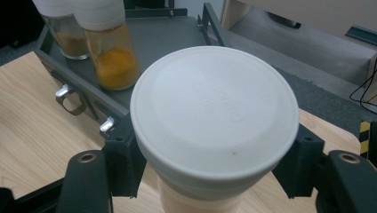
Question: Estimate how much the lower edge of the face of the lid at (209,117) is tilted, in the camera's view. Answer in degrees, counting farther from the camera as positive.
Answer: -33

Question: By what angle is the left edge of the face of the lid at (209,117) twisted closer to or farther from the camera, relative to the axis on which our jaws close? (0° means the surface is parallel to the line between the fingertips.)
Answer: 0 degrees

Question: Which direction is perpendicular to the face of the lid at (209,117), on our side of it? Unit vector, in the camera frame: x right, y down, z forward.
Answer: (0.01, -0.59, -0.81)

